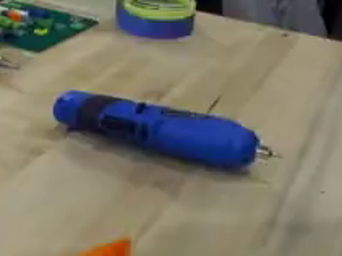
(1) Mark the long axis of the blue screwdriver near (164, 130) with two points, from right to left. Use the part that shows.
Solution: (275, 156) and (54, 105)
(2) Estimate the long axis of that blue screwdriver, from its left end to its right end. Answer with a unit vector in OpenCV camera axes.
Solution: [0.94, 0.21, -0.28]
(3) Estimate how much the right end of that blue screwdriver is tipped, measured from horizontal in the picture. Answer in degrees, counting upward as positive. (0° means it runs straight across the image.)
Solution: -13
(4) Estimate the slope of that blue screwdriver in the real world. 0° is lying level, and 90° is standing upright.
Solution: 2 degrees
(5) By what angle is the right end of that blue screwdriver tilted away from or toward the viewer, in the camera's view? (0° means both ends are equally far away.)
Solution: 17 degrees toward
